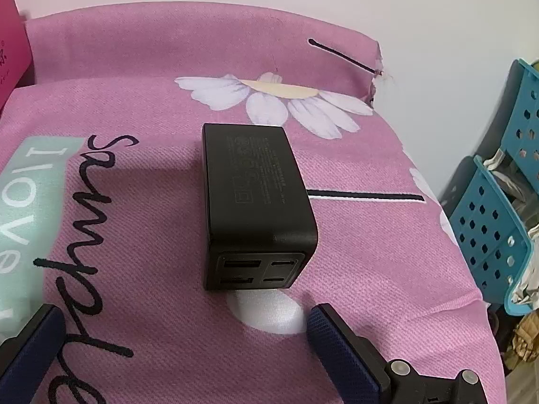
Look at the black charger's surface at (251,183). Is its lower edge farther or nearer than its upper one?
nearer
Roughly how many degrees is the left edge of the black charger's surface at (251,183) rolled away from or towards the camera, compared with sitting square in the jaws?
0 degrees
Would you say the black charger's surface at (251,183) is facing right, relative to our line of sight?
yes
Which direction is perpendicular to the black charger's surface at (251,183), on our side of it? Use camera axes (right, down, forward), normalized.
[0.23, -0.63, -0.74]
